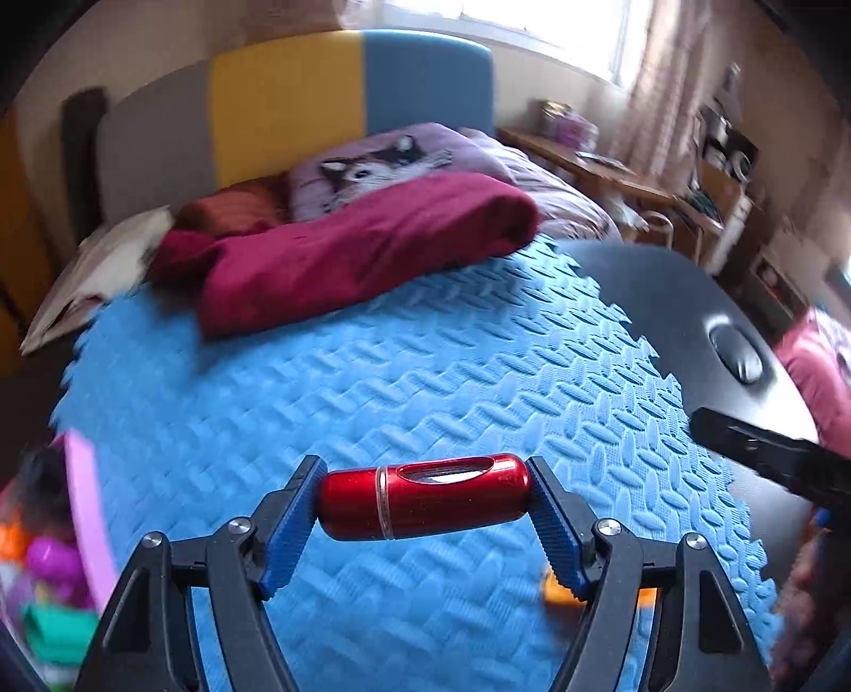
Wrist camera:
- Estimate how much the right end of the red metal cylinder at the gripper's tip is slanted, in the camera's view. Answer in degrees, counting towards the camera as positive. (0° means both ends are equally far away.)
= -3
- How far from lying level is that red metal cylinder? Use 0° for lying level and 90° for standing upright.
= 5 degrees
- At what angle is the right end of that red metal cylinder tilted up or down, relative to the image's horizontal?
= 8 degrees up
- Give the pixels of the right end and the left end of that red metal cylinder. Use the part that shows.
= (529, 481) and (317, 510)
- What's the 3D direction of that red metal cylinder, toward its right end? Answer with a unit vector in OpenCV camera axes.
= [0.99, -0.11, 0.11]
